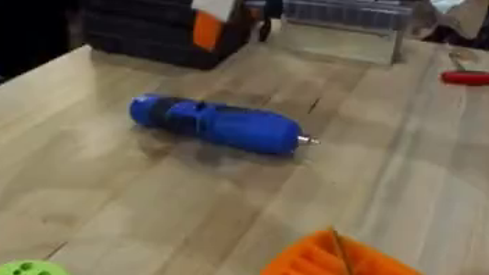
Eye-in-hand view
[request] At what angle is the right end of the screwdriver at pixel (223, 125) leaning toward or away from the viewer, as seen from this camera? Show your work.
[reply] Ends: right (316, 144); left (129, 105)
Axis, left to right (right, down, forward): [0.92, 0.20, -0.34]
Result: 23° toward.
